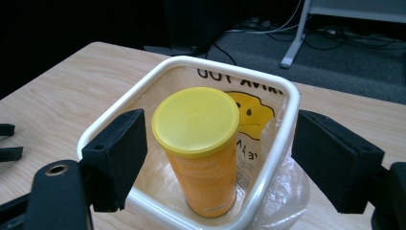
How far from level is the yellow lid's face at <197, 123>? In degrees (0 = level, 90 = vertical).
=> 1°.
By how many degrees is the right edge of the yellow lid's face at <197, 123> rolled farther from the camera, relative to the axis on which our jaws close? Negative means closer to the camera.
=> -6
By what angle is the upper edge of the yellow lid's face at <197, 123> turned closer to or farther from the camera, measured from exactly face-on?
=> Farther by 39°.
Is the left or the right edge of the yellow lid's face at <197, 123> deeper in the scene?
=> Left.
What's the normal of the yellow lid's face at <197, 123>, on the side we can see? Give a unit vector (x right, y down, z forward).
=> (-0.10, -0.66, -0.75)
